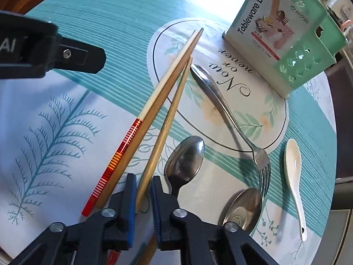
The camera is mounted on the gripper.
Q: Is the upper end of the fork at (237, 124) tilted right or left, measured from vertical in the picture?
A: Left
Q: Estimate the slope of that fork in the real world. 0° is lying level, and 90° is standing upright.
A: 6 degrees
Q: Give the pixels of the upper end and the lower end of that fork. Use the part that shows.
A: (190, 65) and (274, 190)
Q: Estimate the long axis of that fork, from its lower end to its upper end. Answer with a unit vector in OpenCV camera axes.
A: x=-0.56, y=-0.81, z=0.19
